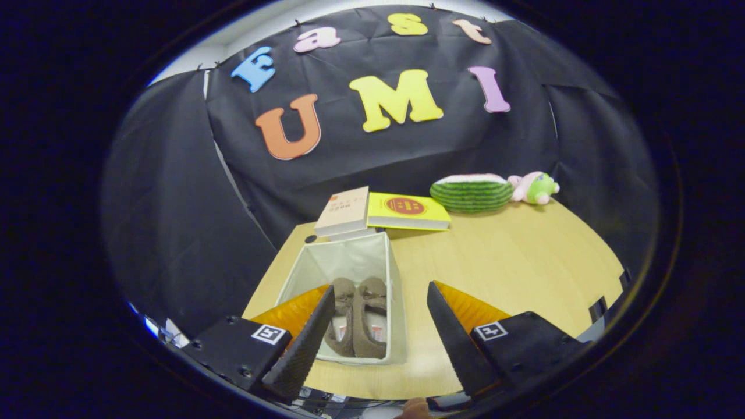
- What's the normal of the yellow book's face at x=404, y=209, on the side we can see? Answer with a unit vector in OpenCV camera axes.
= (0.10, -0.86, -0.50)
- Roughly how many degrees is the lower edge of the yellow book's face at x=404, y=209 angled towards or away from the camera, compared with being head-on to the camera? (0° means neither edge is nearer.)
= towards by 61 deg
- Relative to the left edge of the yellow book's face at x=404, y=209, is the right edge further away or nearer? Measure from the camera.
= further away
